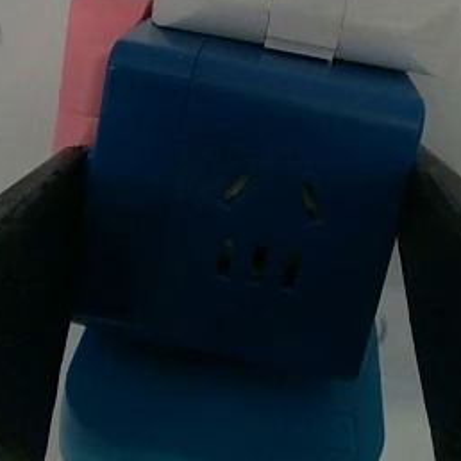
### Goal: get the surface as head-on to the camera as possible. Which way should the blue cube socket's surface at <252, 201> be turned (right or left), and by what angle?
Turn it 4 deg right

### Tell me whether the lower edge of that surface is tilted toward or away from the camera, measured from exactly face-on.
Away

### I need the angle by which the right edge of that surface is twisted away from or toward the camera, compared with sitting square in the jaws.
2 deg toward

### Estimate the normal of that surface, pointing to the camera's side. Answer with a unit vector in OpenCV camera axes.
(-0.10, 0.40, -0.91)

